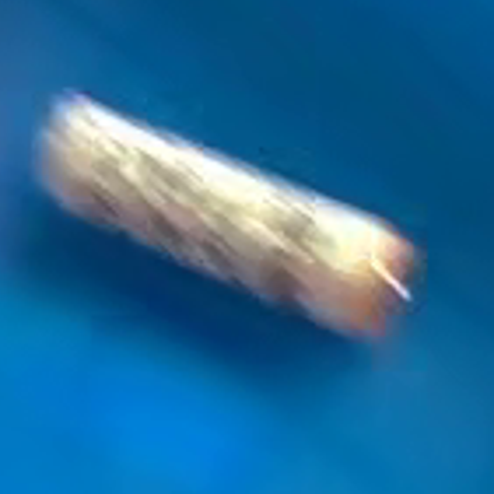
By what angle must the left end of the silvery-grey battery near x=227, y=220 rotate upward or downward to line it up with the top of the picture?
turn it 23 degrees down
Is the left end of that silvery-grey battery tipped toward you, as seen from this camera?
no
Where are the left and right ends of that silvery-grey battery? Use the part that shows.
x=40, y=140 and x=408, y=298
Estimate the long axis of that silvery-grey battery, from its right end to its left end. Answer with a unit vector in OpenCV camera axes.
(-0.84, -0.35, 0.42)
